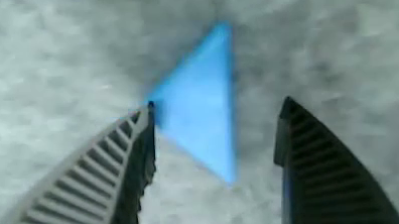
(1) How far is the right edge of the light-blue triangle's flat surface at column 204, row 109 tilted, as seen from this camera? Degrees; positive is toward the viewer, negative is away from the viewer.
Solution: 2
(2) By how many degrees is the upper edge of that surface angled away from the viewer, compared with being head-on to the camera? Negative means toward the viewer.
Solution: -30
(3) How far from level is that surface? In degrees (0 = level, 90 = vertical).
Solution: 3°
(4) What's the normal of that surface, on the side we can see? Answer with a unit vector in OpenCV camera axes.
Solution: x=-0.04, y=0.51, z=-0.86
